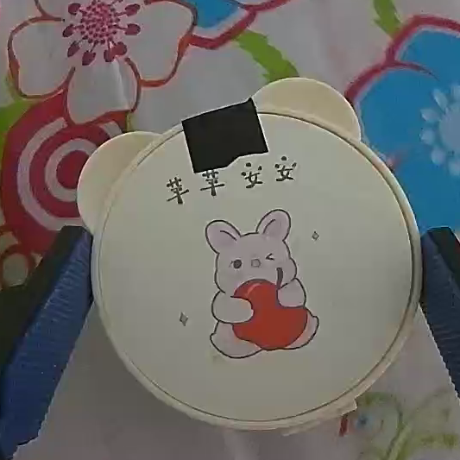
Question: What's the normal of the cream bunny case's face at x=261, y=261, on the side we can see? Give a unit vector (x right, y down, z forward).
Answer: (-0.07, -0.14, -0.99)

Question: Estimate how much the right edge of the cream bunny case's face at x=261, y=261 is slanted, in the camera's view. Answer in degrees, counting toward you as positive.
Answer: 1

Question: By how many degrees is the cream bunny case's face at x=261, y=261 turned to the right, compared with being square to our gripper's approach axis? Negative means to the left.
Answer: -2

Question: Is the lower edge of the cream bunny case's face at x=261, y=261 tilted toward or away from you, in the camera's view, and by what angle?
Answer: 5° toward

